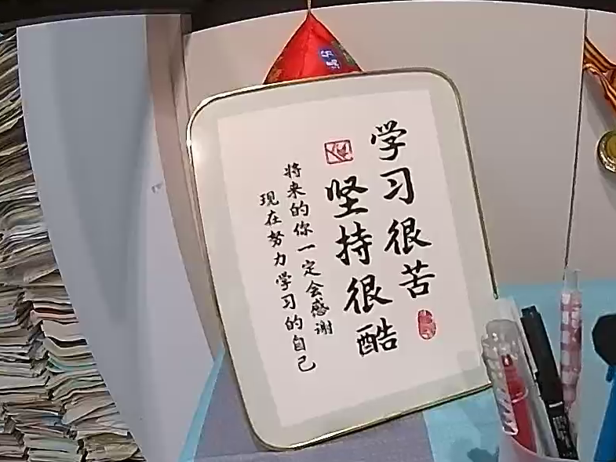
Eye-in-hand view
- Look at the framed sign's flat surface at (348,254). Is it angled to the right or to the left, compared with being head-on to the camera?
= To the right
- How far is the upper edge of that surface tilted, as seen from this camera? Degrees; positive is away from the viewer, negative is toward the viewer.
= 4
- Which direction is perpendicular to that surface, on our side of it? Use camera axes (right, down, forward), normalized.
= [0.09, -0.11, -0.99]
